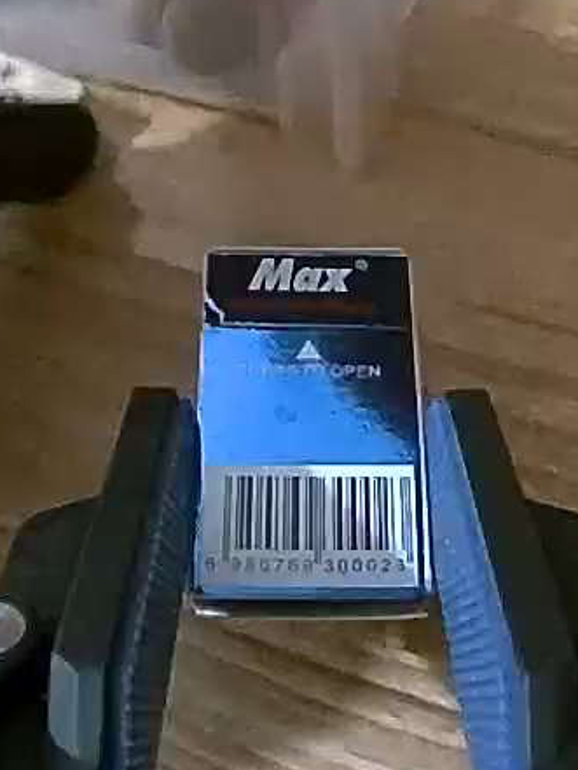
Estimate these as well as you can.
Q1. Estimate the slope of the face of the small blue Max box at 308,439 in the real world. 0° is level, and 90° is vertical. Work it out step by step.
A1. Normal (right, down, forward): [-0.03, -0.48, -0.88]
Up: [-0.07, -0.55, -0.83]
Result: 5 degrees

